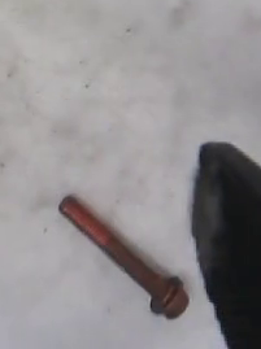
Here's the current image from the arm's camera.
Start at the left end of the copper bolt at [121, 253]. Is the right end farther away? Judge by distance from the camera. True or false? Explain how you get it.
Ends: right [184, 312]; left [63, 200]
Axis, left to right (right, down, forward): [0.71, 0.64, 0.29]
Result: True.
